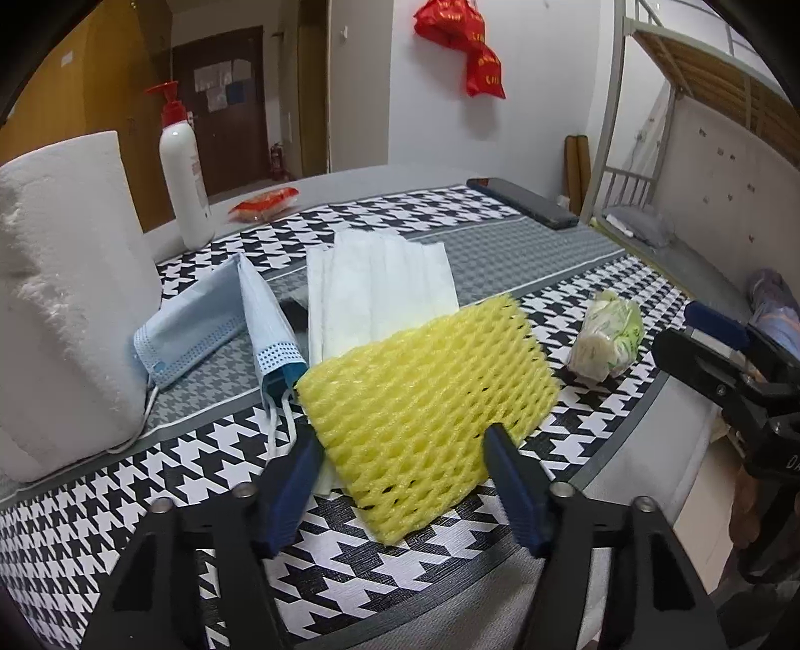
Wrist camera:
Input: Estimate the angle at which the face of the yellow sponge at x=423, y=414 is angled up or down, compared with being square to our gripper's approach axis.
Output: up by 32 deg
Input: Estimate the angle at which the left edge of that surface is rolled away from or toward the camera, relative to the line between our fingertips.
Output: toward by 20 deg
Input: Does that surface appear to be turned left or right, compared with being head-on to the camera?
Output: right
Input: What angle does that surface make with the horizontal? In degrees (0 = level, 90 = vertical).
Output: 32 deg
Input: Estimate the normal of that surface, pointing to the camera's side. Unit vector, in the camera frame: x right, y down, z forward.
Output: (0.34, -0.33, -0.88)
